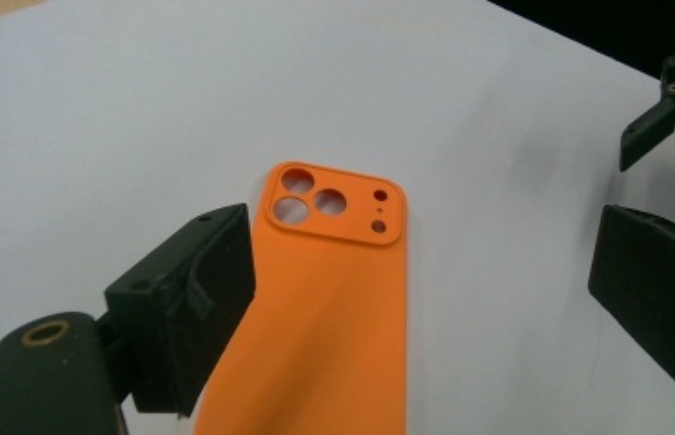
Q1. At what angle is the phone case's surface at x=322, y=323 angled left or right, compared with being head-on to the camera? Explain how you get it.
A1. Normal (right, down, forward): [0.14, -0.56, -0.81]
Result: right by 6 degrees

